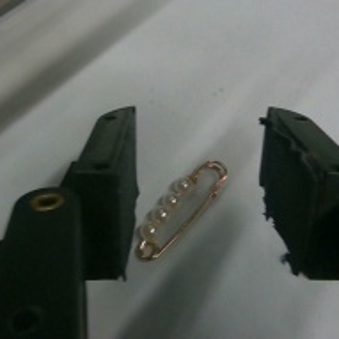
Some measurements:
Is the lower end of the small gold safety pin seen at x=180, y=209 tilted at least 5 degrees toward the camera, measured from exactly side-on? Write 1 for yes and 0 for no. 1
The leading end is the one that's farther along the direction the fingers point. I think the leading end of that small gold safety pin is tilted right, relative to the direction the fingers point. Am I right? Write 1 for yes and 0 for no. 1
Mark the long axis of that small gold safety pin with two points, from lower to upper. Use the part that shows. x=135, y=254 and x=223, y=164
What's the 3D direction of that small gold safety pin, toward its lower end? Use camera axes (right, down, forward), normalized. (-0.68, 0.65, -0.33)
